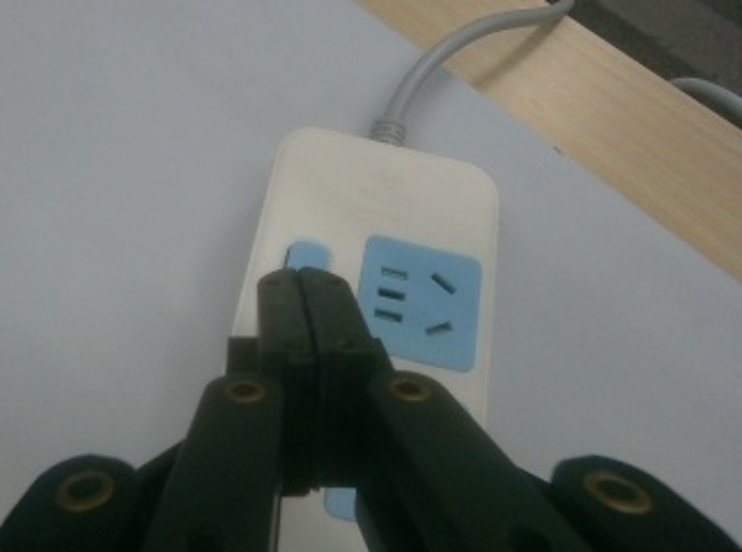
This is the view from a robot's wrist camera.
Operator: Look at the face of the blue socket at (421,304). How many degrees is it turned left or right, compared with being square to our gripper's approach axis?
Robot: Right by 4 degrees.
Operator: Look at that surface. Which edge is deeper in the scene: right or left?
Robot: Right.
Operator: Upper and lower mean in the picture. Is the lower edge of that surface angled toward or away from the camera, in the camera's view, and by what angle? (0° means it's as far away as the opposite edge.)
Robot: Toward by 19 degrees.
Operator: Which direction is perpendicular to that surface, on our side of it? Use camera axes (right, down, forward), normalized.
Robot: x=0.28, y=-0.36, z=-0.89
